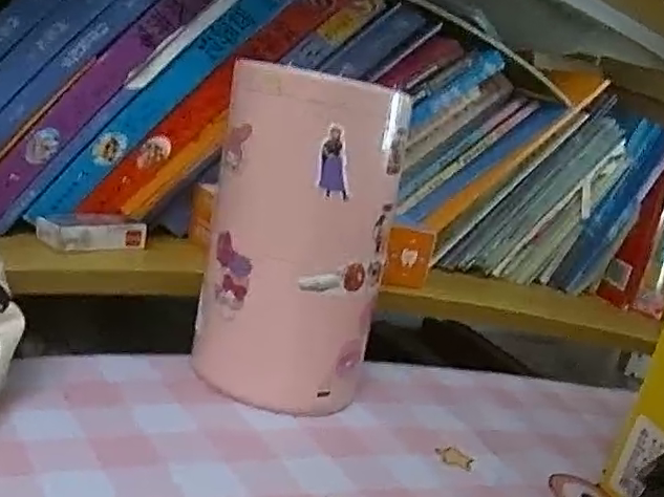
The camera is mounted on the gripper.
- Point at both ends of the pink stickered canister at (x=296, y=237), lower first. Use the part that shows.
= (x=267, y=411) and (x=320, y=65)
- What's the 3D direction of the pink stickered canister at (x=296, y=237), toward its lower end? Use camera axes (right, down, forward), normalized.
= (-0.19, 0.96, 0.19)
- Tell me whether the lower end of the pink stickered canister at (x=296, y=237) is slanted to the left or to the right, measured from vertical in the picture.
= Left
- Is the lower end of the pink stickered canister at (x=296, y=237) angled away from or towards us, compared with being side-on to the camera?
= Away
